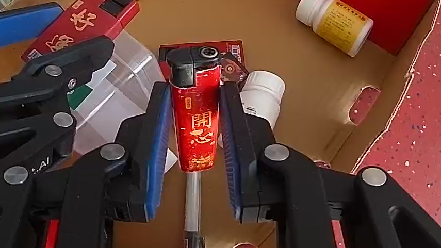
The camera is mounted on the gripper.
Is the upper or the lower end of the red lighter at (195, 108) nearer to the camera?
upper
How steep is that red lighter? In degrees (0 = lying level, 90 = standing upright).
67 degrees
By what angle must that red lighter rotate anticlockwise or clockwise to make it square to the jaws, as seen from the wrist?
turn it clockwise by 2 degrees
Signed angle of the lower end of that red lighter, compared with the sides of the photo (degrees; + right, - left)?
2
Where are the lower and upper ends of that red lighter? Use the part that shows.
(198, 171) and (193, 45)
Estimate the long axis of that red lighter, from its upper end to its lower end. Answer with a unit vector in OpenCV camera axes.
[-0.02, 0.66, 0.75]
